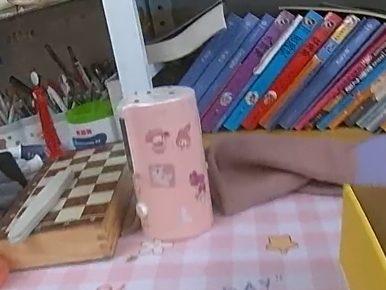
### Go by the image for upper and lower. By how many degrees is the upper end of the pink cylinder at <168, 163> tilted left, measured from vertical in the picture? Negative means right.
8

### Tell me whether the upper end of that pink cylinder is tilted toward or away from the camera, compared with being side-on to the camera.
Toward

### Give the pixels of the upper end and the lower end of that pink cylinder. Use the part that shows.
<157, 88> and <179, 239>

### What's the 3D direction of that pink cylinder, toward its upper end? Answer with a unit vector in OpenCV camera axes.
[-0.10, -0.95, -0.31]

